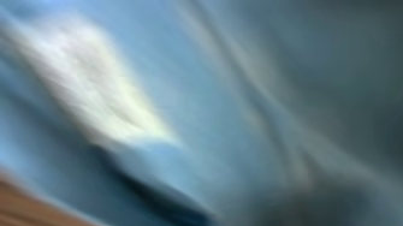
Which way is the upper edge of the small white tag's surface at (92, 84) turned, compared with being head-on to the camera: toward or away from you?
toward me
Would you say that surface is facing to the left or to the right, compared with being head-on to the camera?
to the left
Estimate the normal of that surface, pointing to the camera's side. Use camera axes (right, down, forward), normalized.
x=-0.54, y=0.33, z=-0.78
